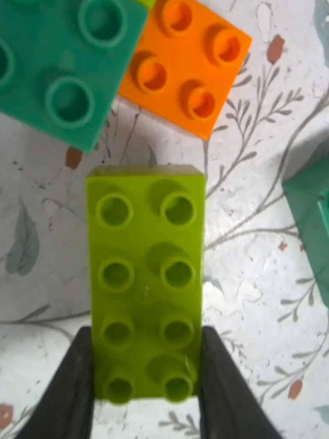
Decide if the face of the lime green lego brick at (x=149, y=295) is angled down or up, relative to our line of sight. down
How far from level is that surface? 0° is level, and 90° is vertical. 9°
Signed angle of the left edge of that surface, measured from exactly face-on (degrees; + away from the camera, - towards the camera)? -2
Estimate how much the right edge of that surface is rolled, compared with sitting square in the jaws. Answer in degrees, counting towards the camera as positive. -3
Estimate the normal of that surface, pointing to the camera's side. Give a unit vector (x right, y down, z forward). [0.09, 0.26, -0.96]
